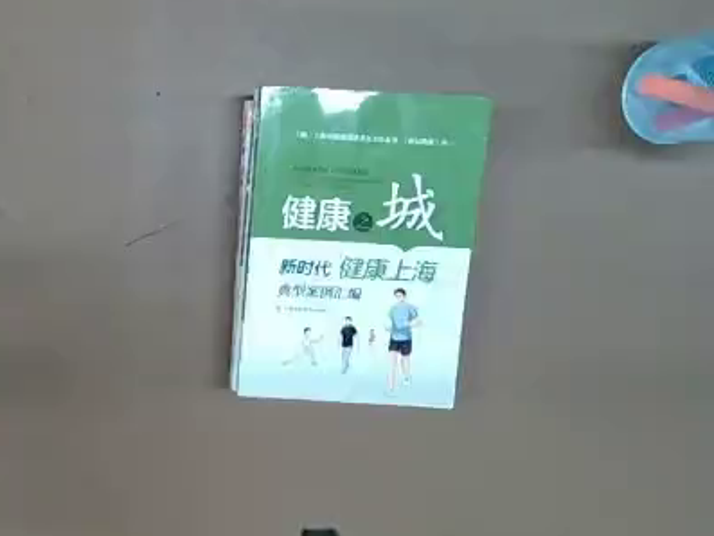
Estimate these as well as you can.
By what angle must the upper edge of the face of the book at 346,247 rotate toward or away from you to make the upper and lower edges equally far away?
turn it away from me by 7 degrees
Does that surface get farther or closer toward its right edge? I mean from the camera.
farther
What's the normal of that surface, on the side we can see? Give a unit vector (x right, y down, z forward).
[0.29, 0.14, -0.95]
